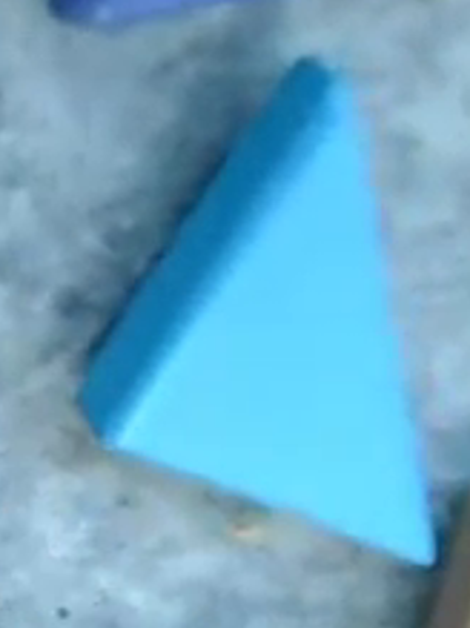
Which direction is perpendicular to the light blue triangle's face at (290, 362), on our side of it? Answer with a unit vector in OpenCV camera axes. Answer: [0.36, 0.46, -0.81]
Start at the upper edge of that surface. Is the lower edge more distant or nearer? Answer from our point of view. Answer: more distant
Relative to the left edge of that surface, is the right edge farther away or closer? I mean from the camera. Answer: farther away
